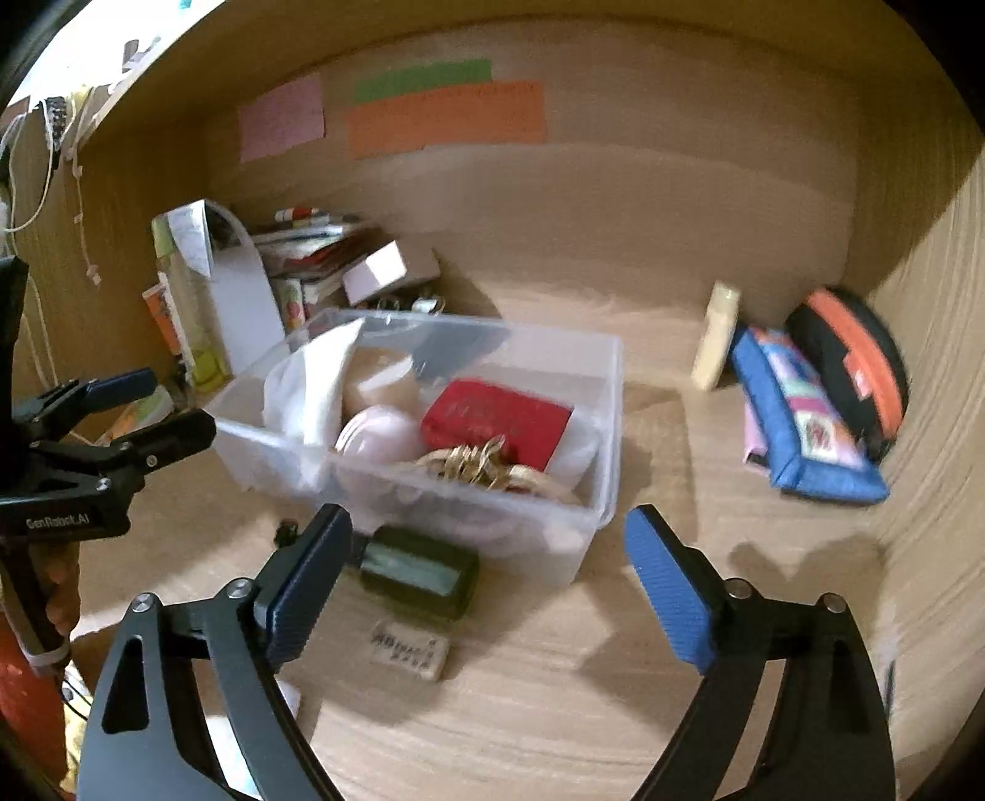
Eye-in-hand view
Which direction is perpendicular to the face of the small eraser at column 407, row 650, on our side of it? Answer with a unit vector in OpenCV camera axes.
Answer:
(-0.03, -0.82, -0.57)
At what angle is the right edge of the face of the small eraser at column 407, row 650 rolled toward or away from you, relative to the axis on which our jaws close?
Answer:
toward by 2°
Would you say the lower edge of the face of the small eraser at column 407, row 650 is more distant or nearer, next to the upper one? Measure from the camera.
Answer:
nearer
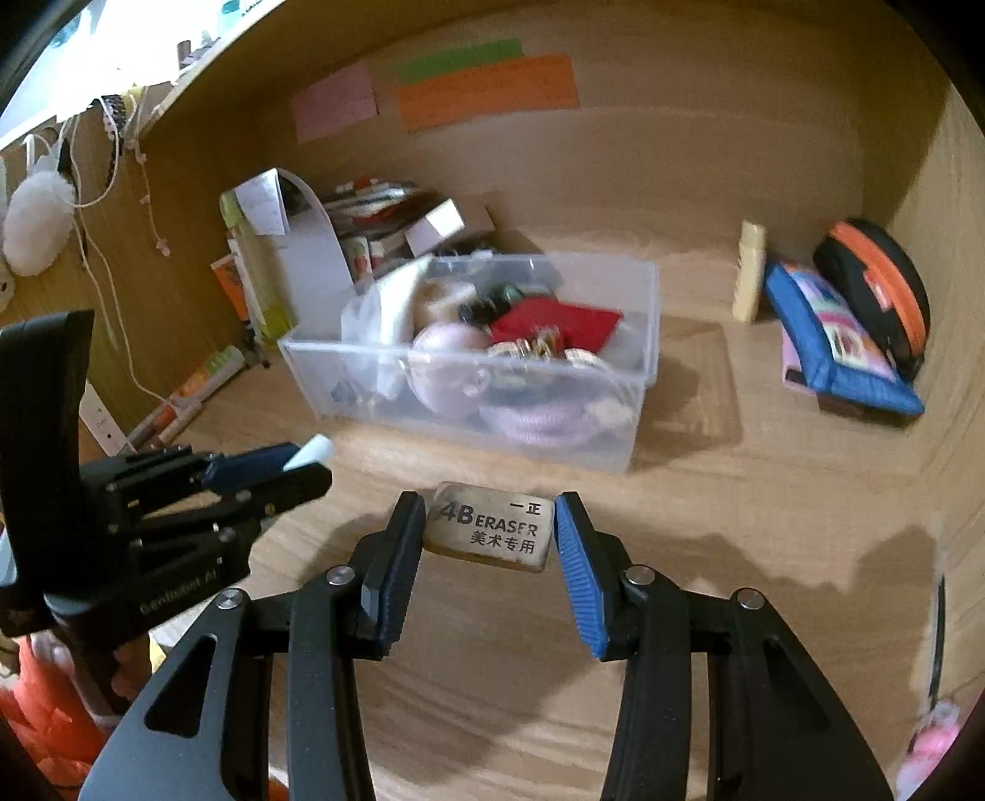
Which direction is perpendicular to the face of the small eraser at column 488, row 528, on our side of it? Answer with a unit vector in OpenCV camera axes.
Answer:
(-0.08, -0.63, -0.77)
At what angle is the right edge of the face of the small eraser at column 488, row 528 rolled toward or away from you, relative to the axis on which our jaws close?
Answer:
toward by 5°
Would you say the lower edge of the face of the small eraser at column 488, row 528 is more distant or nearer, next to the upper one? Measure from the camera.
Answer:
nearer
